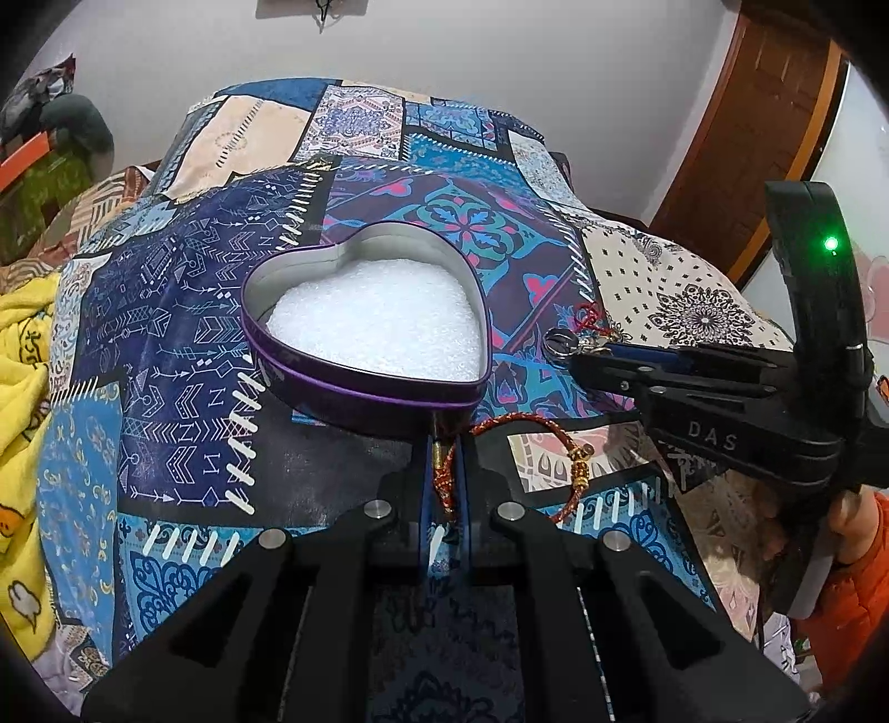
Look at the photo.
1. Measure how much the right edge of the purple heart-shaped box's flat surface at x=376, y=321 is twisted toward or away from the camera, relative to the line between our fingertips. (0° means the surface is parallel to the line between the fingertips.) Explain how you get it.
Normal (right, down, forward): x=0.10, y=-0.62, z=-0.78
Line between the fingertips: x=1.00, y=0.01, z=0.01
Result: Away from the camera by 5°
